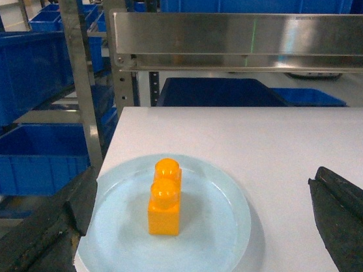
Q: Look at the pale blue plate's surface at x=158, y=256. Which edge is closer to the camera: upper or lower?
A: the lower edge
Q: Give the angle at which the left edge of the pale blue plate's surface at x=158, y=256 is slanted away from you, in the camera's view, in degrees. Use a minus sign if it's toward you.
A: 4
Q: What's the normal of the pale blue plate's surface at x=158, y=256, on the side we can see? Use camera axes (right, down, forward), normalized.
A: x=-0.01, y=-0.82, z=-0.57
